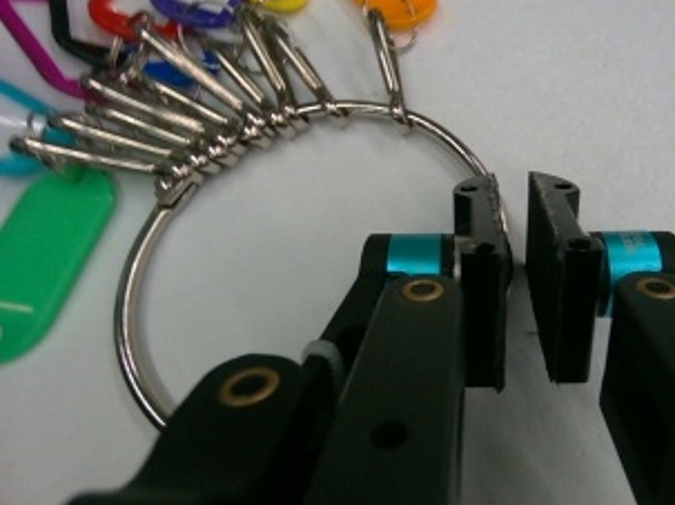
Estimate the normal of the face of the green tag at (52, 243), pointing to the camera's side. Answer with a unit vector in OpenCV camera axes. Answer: [-0.26, -0.38, -0.89]
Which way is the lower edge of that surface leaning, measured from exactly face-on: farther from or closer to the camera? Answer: closer
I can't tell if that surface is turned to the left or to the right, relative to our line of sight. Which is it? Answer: left
